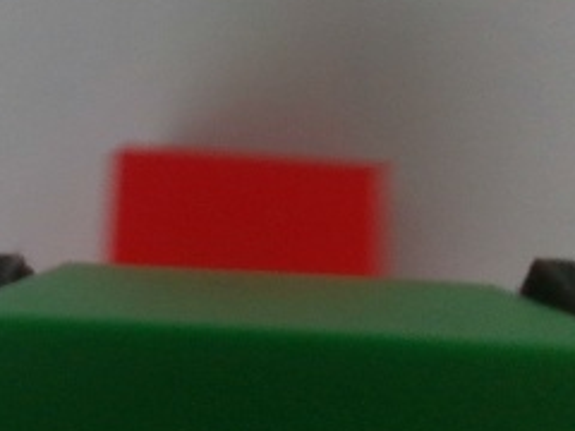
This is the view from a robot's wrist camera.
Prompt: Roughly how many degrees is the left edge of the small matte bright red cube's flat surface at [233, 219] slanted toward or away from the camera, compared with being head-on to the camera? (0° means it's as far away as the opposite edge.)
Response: 5 deg toward

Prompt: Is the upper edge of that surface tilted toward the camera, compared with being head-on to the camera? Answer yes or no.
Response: No

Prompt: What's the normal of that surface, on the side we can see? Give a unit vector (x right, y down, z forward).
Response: [0.14, -0.28, -0.95]

